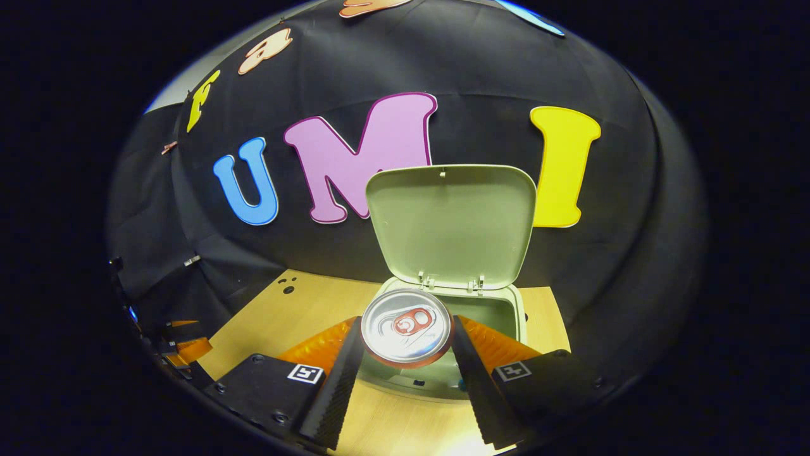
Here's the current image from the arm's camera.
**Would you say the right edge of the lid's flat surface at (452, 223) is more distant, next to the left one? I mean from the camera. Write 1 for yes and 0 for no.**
0

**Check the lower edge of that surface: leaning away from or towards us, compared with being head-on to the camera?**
away

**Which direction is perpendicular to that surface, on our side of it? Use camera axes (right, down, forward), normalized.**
(-0.35, 0.52, -0.78)

